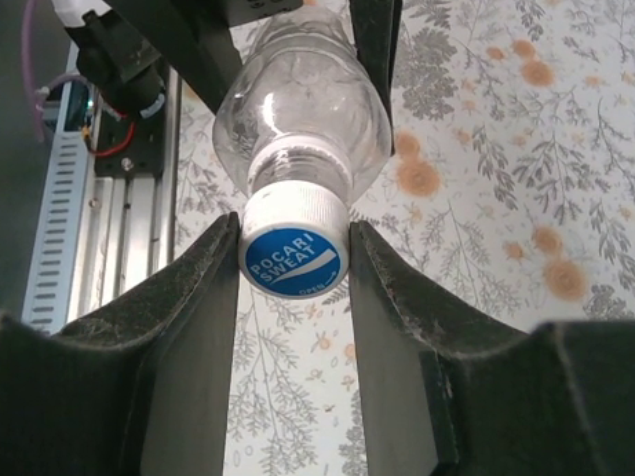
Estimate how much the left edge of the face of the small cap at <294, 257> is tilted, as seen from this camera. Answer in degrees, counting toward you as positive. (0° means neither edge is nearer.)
-5

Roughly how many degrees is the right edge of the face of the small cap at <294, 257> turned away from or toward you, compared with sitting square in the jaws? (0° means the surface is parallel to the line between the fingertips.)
3 degrees toward

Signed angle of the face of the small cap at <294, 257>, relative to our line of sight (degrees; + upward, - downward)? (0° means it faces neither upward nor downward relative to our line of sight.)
-42

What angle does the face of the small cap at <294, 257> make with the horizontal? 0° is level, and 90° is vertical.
62 degrees

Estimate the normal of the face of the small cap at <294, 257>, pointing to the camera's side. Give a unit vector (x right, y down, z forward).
x=-0.03, y=0.64, z=-0.77

